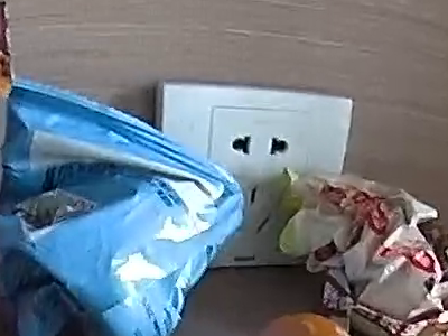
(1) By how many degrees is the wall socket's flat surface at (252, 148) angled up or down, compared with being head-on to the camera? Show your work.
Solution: Normal (right, down, forward): (0.38, 0.26, -0.89)
Result: down by 15°
